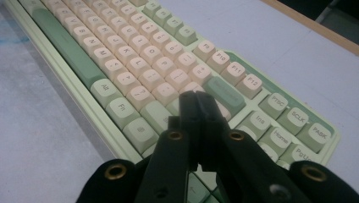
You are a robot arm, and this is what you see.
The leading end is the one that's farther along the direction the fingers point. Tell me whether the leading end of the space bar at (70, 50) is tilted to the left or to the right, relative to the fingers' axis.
To the left.
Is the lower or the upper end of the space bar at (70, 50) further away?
The upper end.
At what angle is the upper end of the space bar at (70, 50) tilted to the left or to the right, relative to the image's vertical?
To the left by 39 degrees.
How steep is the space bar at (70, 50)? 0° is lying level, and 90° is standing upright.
0 degrees.
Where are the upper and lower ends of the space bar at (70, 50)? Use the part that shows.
(36, 9) and (96, 83)
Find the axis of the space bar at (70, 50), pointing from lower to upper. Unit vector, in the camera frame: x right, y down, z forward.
x=-0.67, y=-0.67, z=0.33
